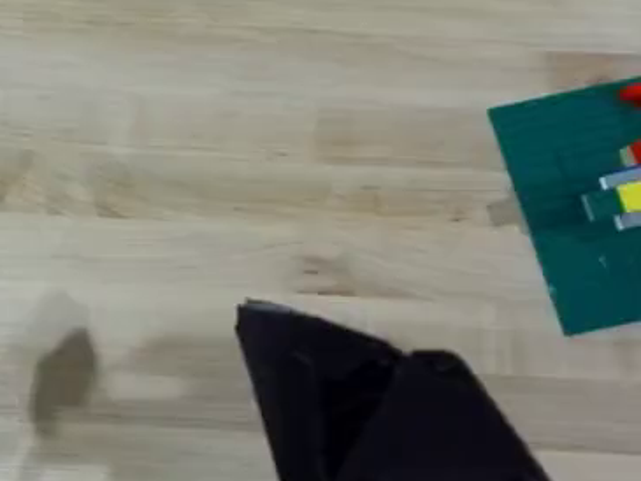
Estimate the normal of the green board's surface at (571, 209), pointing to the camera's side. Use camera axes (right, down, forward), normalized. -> x=0.26, y=-0.22, z=-0.94
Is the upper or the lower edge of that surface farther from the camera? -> the upper edge
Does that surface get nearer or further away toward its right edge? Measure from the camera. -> further away
